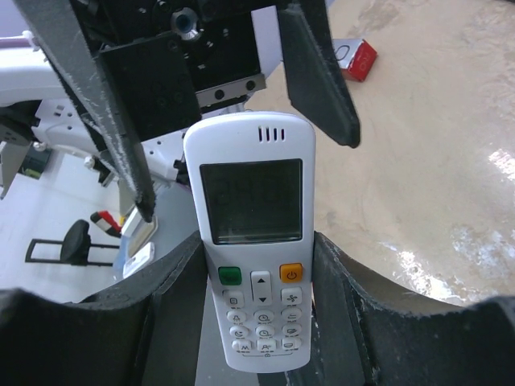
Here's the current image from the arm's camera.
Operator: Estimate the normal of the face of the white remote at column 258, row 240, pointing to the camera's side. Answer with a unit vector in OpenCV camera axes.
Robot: [-0.03, 0.40, -0.92]
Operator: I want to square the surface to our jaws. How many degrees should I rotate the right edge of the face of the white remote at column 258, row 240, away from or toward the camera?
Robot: Turn it away from the camera by 1°
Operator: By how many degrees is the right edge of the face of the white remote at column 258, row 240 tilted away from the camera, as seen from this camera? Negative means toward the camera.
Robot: -2
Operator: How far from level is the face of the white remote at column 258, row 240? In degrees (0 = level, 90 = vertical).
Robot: 65°
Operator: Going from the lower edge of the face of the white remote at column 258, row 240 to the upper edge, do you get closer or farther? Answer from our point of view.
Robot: Closer
